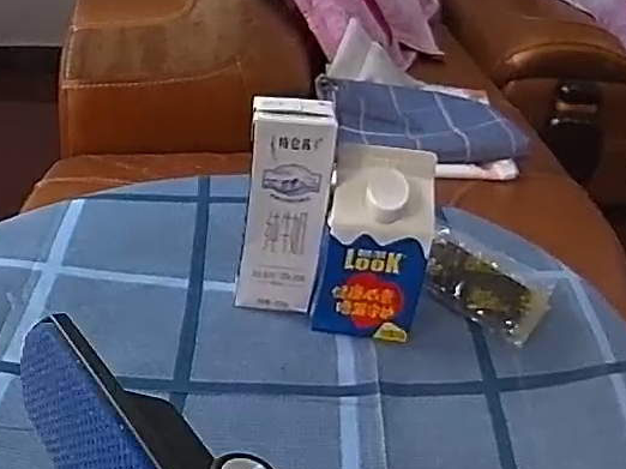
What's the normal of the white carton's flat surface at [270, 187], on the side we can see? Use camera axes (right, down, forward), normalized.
(0.04, 0.49, -0.87)

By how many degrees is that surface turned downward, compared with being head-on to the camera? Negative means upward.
26

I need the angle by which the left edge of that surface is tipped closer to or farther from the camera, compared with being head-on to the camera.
0°

